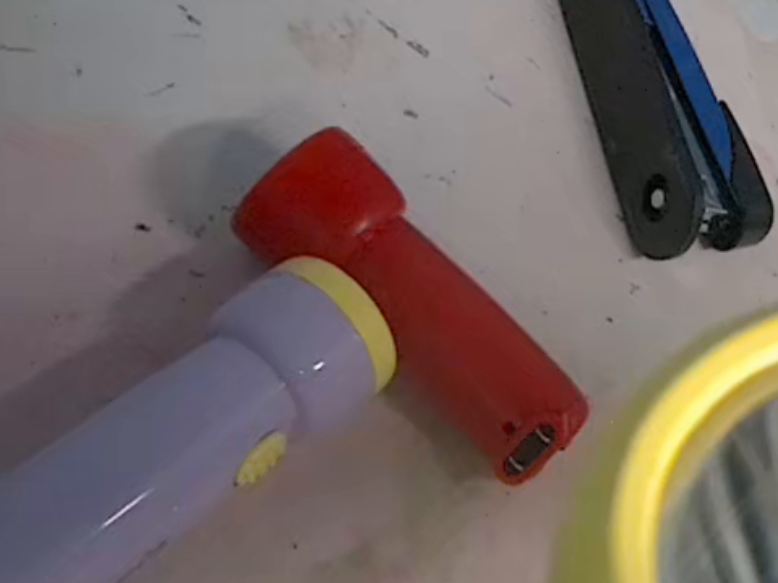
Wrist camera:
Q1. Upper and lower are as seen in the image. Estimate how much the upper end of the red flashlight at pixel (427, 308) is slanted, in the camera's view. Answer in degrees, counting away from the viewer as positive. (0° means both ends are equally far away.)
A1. 2

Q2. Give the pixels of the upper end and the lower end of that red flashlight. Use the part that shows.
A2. (288, 152) and (557, 454)

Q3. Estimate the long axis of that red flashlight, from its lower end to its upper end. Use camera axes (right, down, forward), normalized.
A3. (-0.66, -0.75, 0.07)

